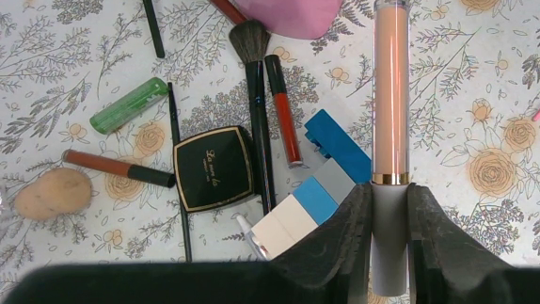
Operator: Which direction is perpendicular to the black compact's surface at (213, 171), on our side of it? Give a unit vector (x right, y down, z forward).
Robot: [-0.36, -0.16, -0.92]
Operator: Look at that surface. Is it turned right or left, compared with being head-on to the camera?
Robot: left
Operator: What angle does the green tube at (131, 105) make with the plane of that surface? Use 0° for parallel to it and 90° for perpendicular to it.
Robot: 5 degrees
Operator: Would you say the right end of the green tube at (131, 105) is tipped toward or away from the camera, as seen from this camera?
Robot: toward the camera
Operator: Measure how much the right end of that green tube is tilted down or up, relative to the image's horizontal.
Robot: up by 33 degrees
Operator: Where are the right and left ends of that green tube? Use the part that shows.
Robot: (165, 83) and (94, 128)
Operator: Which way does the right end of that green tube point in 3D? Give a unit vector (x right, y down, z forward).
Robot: [0.80, -0.58, -0.13]
